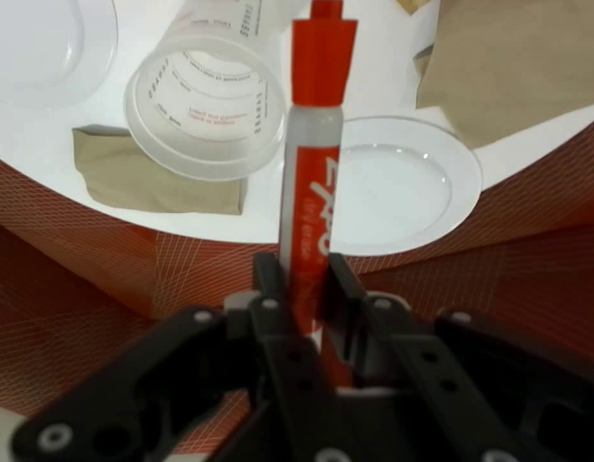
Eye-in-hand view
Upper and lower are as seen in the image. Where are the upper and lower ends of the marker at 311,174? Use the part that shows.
324,0 and 299,332

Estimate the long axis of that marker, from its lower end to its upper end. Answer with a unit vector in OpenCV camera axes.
x=0.06, y=-0.91, z=-0.42

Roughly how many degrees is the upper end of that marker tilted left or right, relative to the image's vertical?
right by 4 degrees

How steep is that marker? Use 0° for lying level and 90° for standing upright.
30 degrees

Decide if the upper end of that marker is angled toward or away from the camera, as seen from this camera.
toward the camera

